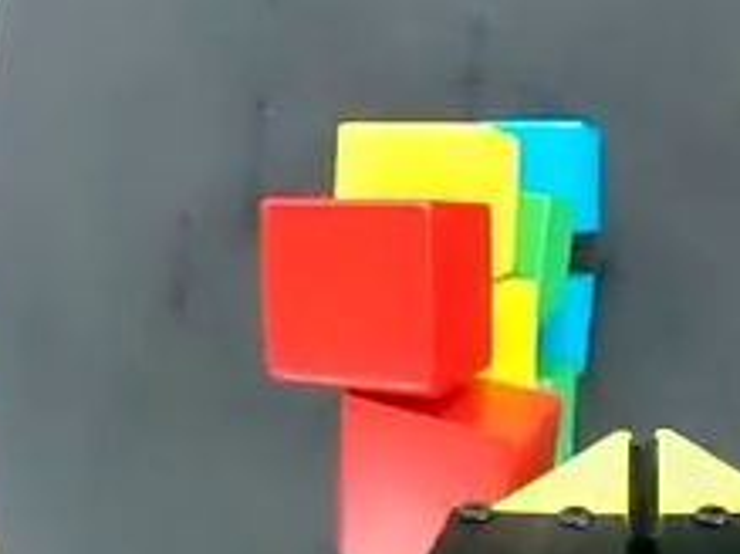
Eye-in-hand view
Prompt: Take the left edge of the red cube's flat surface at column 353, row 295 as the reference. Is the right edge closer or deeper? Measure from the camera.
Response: Closer.

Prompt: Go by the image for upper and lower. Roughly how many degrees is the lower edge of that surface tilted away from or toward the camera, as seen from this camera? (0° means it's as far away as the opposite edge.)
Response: 5 degrees away from the camera.

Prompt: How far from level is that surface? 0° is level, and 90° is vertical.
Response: 4 degrees.

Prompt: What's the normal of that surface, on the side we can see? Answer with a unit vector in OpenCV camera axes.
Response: (-0.40, 0.05, -0.92)

